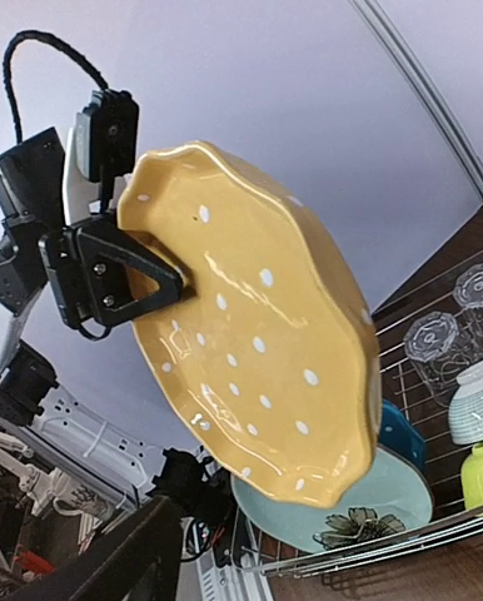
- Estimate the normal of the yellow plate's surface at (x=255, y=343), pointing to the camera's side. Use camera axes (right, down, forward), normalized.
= (-0.77, 0.34, -0.54)
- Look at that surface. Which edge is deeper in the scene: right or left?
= Left
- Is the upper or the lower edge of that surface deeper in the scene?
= Lower
